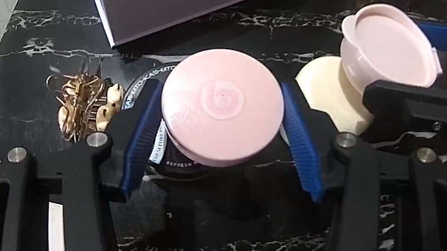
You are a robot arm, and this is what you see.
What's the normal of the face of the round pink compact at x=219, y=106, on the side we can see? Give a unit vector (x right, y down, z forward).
(0.10, -0.26, -0.96)
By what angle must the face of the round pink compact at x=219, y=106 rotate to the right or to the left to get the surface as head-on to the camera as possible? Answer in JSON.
{"turn": "left", "degrees": 5}
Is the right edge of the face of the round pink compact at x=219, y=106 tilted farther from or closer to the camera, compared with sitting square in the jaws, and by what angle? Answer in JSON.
{"direction": "farther", "degrees": 5}
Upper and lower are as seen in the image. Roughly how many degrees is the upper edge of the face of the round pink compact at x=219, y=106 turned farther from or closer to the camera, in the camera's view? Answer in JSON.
{"direction": "farther", "degrees": 19}
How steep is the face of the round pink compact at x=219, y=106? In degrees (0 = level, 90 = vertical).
4 deg
